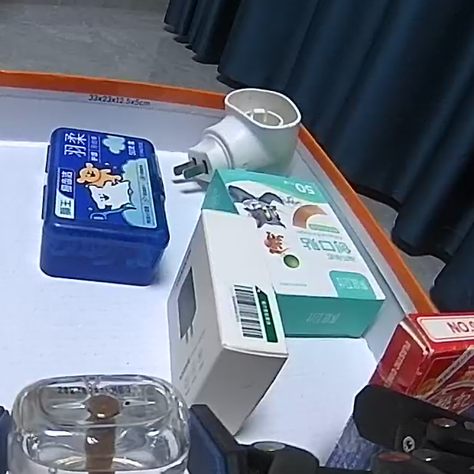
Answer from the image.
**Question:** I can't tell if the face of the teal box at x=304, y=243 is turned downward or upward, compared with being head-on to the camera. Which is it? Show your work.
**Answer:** Normal (right, down, forward): x=0.35, y=-0.74, z=-0.57
Result: up

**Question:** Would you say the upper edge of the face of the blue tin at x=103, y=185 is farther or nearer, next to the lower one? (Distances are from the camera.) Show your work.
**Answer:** Normal (right, down, forward): x=0.33, y=-0.73, z=-0.59
Result: farther

